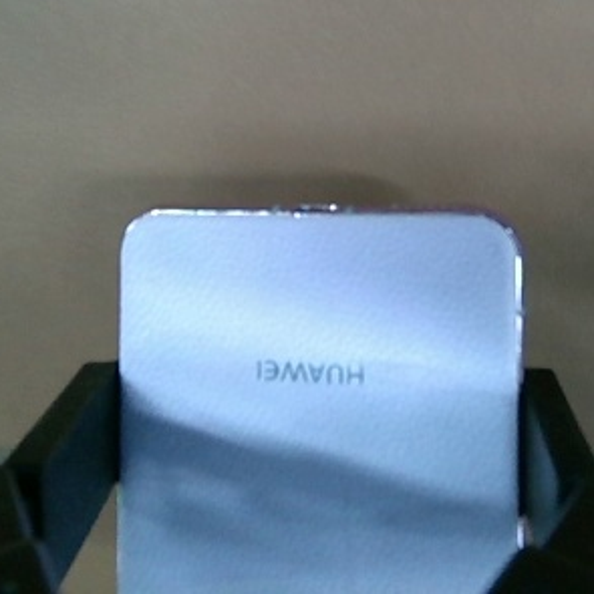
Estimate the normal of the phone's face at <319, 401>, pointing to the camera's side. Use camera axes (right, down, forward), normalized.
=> (-0.17, 0.16, -0.97)
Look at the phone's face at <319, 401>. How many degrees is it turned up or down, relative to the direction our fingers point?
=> up by 10°
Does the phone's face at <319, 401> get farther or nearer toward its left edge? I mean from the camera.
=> farther
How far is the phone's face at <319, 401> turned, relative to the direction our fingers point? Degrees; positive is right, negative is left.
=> -4
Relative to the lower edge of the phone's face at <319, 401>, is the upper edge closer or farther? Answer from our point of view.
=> closer
